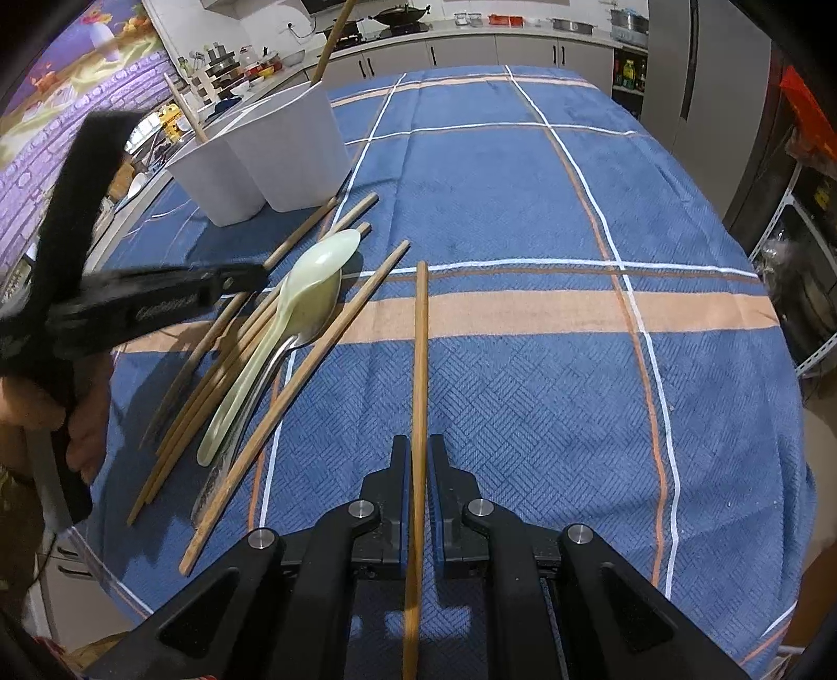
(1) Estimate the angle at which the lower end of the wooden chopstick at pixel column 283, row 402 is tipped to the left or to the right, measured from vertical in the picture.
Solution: Left by 34°.
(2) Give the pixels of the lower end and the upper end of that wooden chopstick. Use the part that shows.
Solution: column 181, row 573 and column 408, row 241
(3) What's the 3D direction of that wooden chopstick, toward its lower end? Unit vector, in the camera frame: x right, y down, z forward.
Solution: x=-0.53, y=0.78, z=-0.35
